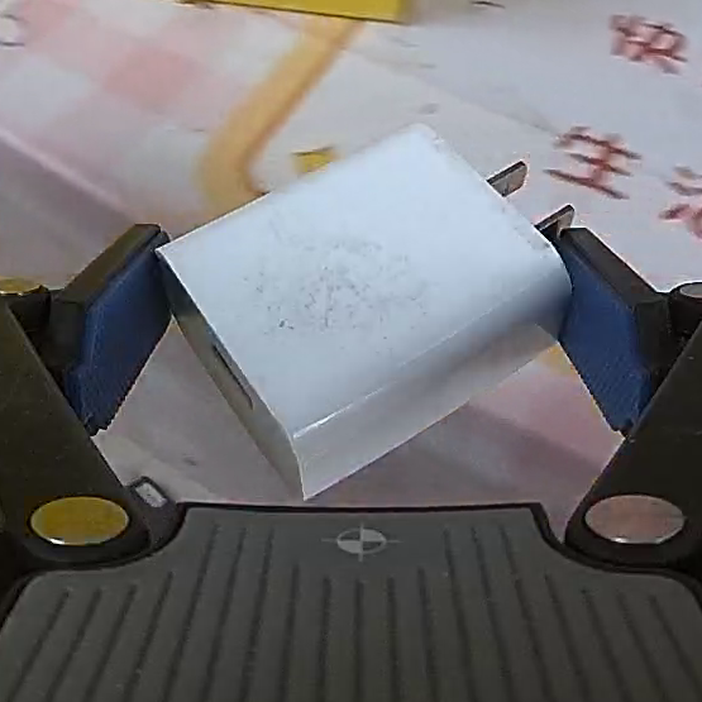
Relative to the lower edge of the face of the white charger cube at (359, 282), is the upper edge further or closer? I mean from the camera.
further
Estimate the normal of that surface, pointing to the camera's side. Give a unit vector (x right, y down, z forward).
[0.00, -0.48, -0.88]
